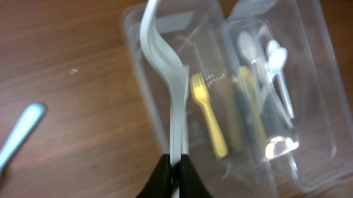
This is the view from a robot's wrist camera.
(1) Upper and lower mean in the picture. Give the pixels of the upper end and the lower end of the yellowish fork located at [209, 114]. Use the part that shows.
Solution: [194, 74] and [223, 157]
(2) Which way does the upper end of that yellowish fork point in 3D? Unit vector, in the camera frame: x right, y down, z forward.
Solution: x=-0.34, y=-0.94, z=-0.03
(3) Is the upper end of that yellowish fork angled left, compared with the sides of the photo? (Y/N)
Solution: Y
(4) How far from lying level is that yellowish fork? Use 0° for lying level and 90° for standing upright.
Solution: 0°
